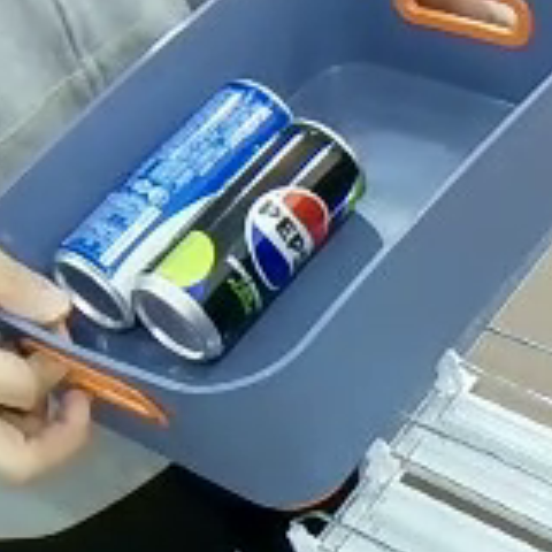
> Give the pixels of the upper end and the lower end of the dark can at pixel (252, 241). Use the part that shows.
(344, 142) and (162, 343)
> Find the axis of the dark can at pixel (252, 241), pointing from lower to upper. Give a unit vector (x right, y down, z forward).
[0.58, -0.67, 0.46]
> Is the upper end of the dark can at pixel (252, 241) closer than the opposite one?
no
